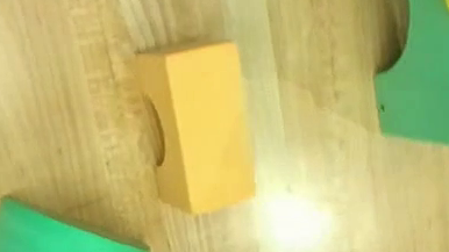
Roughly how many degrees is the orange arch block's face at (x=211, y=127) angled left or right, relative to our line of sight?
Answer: right by 26°
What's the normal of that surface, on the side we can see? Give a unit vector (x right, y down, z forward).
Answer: x=0.45, y=0.10, z=-0.89
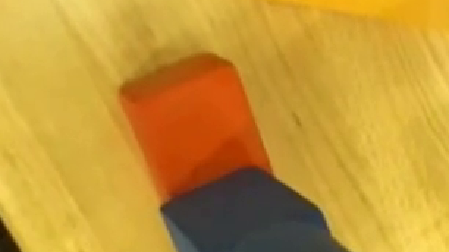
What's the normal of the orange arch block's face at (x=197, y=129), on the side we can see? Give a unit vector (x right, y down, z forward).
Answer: x=0.24, y=0.13, z=-0.96
